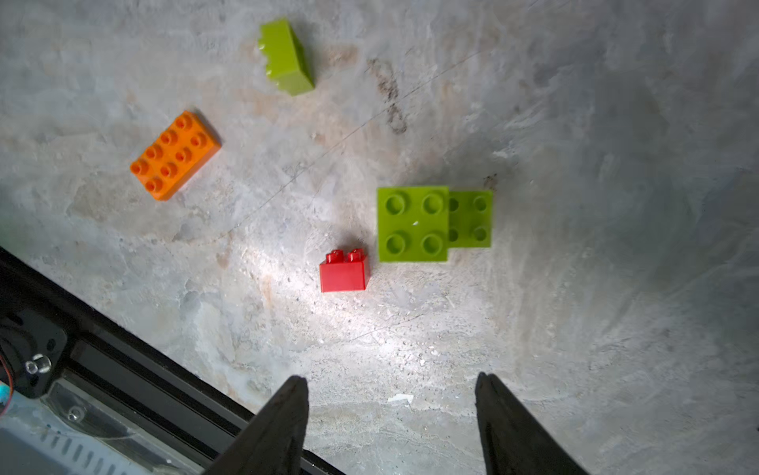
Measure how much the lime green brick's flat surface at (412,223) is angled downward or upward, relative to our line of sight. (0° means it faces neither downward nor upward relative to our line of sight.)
5° downward.
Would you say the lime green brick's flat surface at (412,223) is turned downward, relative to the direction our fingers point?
No.
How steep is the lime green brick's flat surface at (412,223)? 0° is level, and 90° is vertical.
2°.
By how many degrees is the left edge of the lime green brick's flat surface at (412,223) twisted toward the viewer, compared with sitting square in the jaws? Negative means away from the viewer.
-2
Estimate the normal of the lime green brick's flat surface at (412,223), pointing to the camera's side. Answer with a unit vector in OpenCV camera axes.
[-0.07, 0.13, -0.99]
